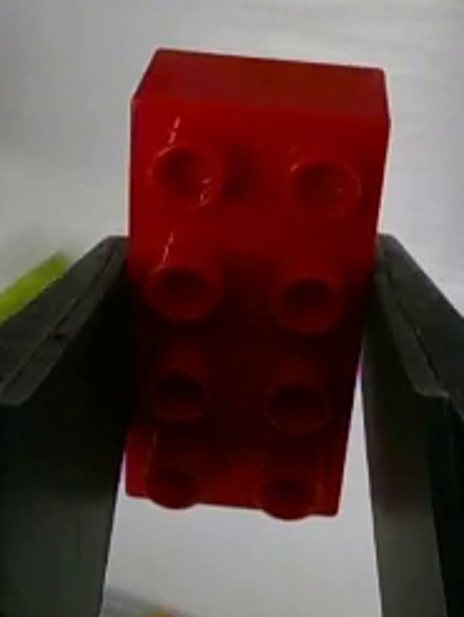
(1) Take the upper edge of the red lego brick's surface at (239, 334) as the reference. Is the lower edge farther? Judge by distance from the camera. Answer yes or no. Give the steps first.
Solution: Normal (right, down, forward): (-0.06, 0.51, -0.86)
Result: Yes
